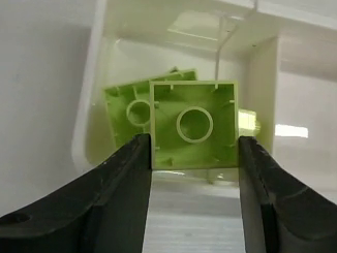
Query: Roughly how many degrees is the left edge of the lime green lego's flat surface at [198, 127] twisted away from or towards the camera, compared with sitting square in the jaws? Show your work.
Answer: Normal (right, down, forward): (-0.11, -0.02, -0.99)
Line between the fingertips: (0.99, 0.00, -0.12)
Result: 1° towards the camera.
